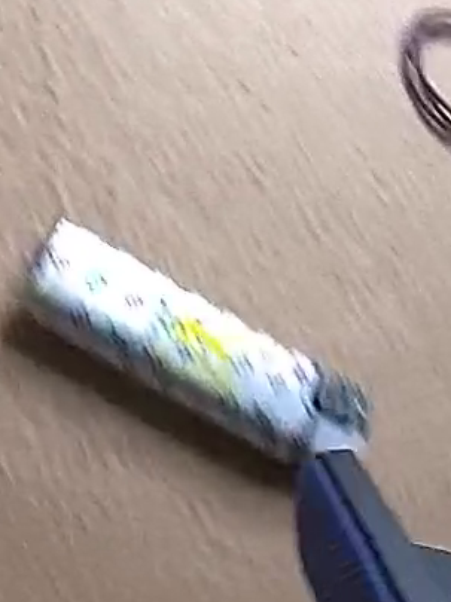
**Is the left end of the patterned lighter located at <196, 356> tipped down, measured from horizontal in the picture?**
no

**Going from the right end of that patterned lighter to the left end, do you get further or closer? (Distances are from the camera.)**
closer

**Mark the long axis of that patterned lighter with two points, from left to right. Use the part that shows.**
<32, 259> and <360, 451>

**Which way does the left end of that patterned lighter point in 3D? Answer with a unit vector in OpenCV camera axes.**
[-0.84, -0.50, -0.21]

